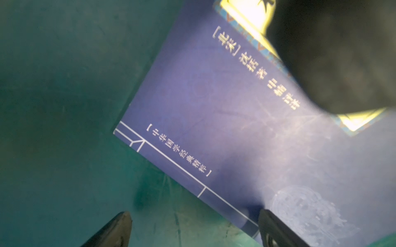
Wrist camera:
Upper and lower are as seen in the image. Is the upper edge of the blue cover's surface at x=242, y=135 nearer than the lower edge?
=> yes
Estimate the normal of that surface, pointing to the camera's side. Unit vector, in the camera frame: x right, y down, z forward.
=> [-0.02, 0.18, -0.98]
